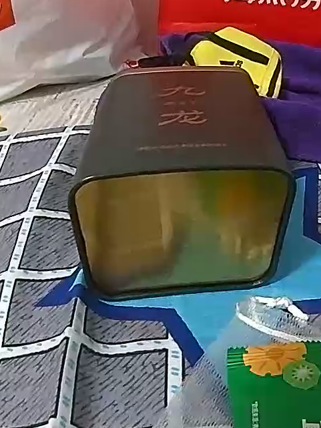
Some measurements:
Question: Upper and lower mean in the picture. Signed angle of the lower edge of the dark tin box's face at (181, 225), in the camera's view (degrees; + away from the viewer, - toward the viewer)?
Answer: 39

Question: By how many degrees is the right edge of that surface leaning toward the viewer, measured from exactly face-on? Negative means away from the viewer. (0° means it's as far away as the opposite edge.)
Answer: -3

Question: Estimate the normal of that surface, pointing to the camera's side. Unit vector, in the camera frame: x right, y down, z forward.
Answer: [0.01, 0.60, -0.80]

